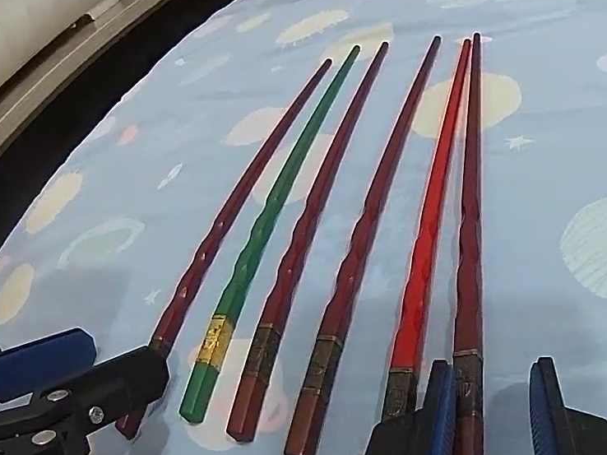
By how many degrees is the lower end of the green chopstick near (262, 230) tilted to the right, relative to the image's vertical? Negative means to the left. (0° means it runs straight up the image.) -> -24
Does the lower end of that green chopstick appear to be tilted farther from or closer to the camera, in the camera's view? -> closer
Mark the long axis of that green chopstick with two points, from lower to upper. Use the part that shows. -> (189, 422) and (358, 46)
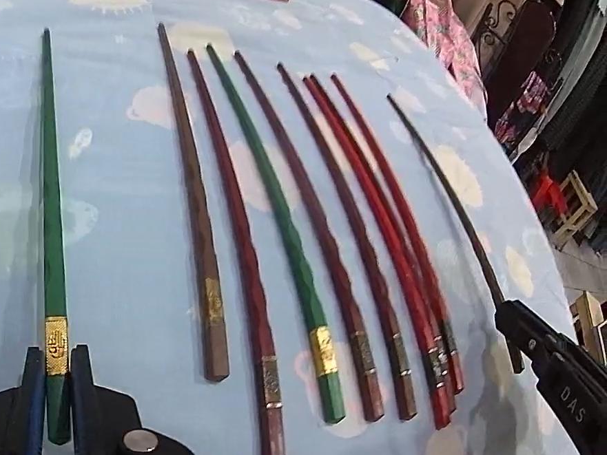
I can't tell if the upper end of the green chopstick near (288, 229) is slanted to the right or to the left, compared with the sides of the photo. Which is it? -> left
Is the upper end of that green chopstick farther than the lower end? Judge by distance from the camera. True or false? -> true
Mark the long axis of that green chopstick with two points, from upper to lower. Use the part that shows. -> (208, 45) and (335, 423)
